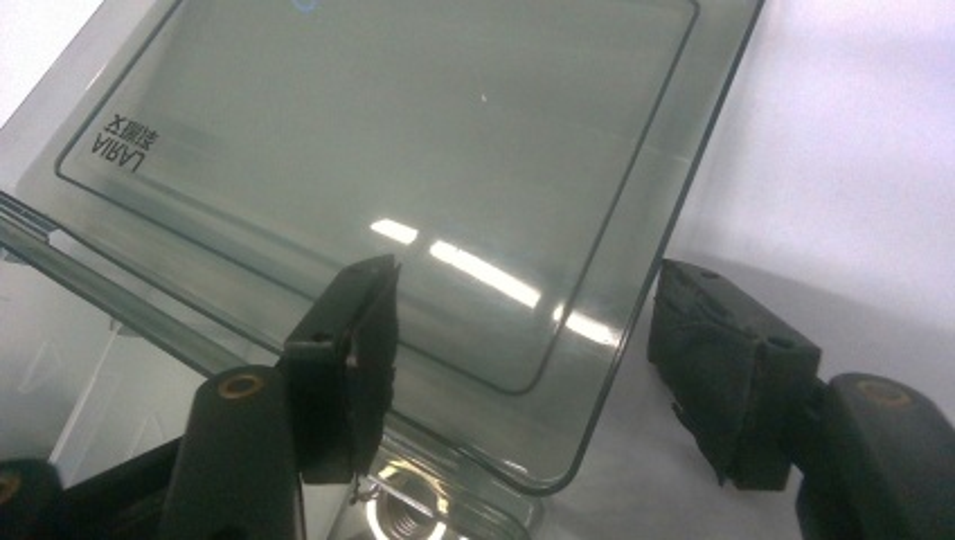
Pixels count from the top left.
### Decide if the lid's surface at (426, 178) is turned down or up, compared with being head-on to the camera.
up

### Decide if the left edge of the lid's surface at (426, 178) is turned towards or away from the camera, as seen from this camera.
away from the camera

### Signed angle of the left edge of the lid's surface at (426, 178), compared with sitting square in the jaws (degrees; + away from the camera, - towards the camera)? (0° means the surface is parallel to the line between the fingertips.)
19

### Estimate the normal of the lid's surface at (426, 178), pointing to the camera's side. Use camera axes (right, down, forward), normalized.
[-0.31, -0.20, -0.93]

